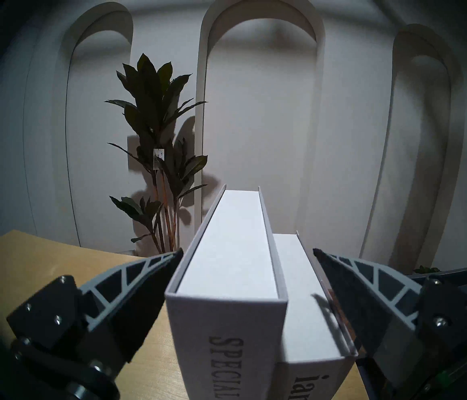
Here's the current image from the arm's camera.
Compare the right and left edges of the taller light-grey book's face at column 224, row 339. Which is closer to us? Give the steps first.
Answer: Normal (right, down, forward): [-0.08, 0.28, -0.96]
Result: Right
